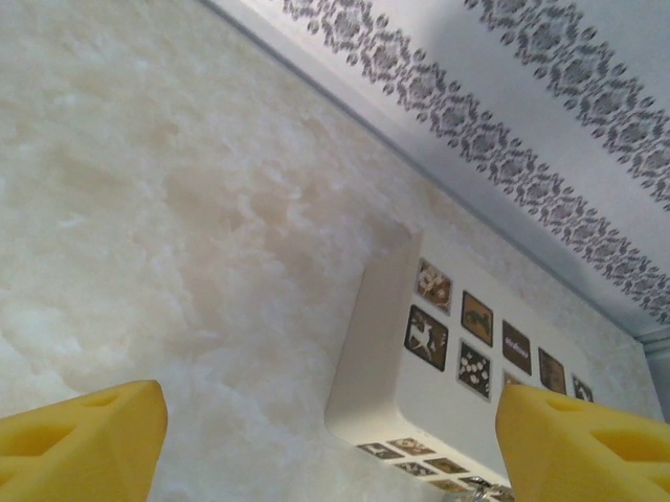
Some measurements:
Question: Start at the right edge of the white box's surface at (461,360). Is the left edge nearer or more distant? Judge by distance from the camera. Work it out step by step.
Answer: Normal (right, down, forward): (0.57, -0.43, -0.70)
Result: Nearer

